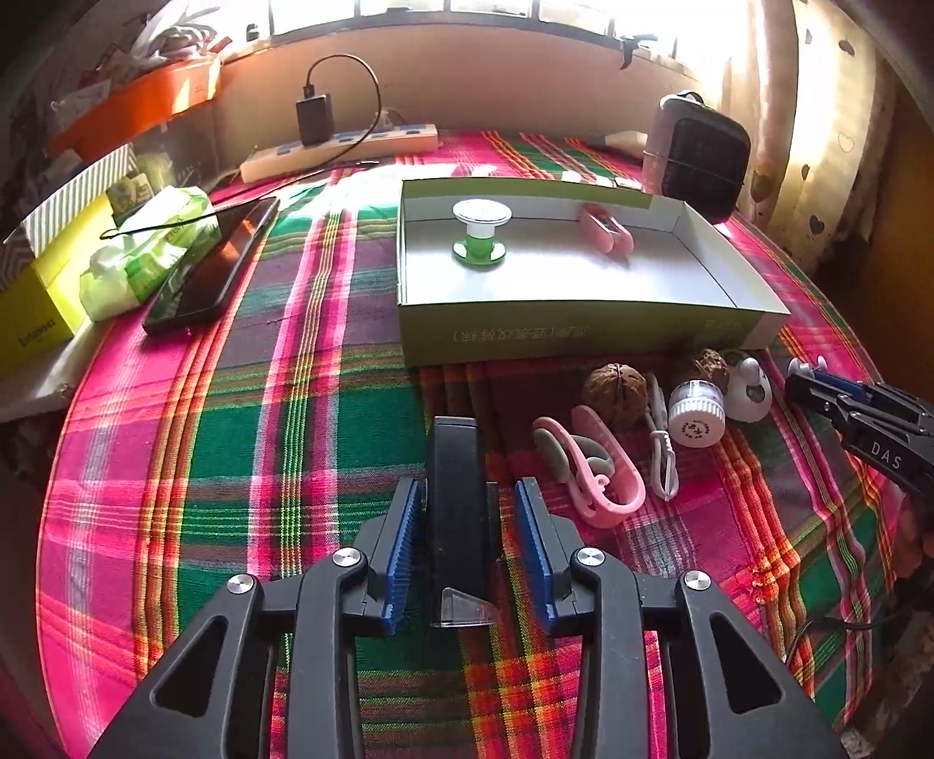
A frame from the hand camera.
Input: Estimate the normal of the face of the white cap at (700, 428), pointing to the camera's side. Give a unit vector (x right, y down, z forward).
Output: (-0.43, 0.67, -0.60)
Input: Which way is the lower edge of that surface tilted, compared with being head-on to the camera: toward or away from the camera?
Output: Away from the camera.
